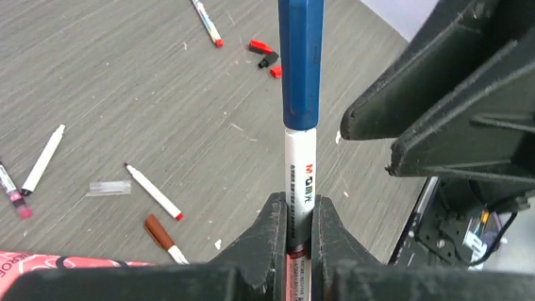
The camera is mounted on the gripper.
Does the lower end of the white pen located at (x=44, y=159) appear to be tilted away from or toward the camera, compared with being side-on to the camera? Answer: Toward
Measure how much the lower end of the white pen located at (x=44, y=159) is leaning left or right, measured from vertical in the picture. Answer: 29 deg left
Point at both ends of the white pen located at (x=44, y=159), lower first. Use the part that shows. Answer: (x=24, y=195) and (x=63, y=124)
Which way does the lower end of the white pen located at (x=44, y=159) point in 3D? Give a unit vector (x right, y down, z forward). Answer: (-0.19, 0.85, -0.50)
